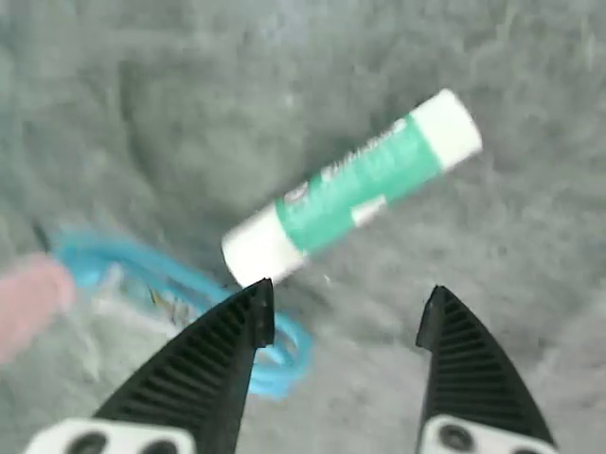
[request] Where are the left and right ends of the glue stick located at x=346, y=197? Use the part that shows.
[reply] x=232, y=274 and x=469, y=113
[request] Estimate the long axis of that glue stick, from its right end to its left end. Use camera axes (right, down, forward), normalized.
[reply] [-0.81, 0.55, 0.22]
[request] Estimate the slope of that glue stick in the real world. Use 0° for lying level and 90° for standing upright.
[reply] 2°
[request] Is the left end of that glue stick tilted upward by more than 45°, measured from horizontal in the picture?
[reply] no
